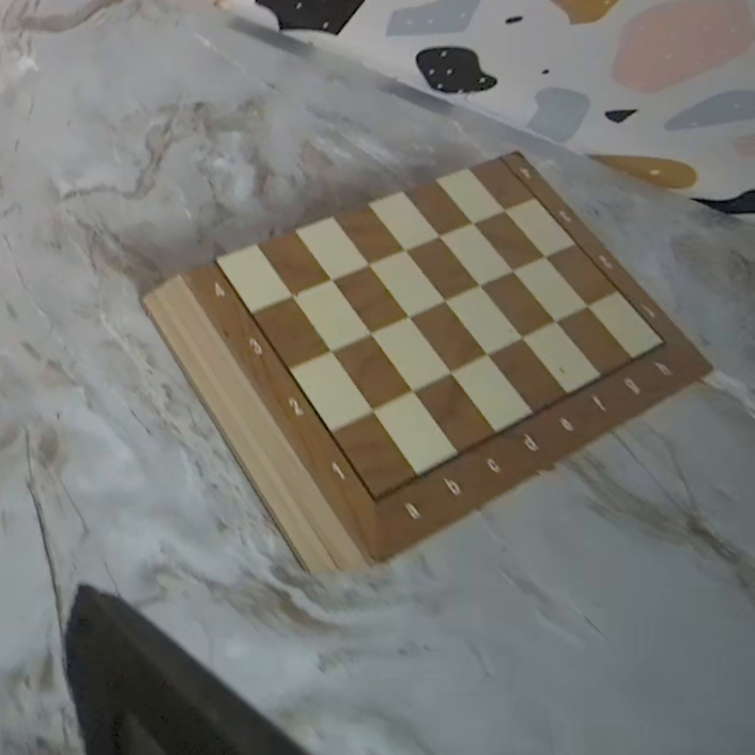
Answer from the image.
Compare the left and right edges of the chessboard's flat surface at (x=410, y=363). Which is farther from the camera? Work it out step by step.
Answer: Normal (right, down, forward): x=0.71, y=-0.36, z=-0.60
Result: the right edge
